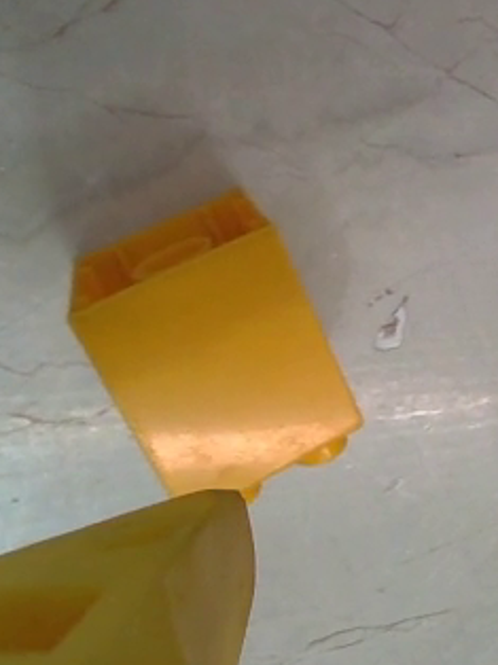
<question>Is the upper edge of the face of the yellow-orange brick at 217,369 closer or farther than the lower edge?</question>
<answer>closer</answer>
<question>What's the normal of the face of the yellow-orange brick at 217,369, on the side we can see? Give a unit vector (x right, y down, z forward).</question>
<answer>[0.16, 0.32, -0.93]</answer>
